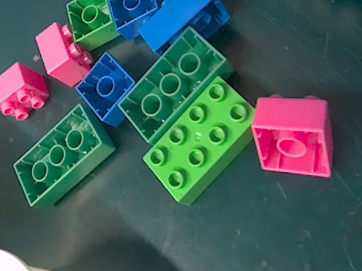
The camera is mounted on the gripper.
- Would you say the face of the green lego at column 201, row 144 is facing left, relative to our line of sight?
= Yes.
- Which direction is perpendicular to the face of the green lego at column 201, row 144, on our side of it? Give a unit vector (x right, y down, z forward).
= [-0.32, -0.15, -0.94]
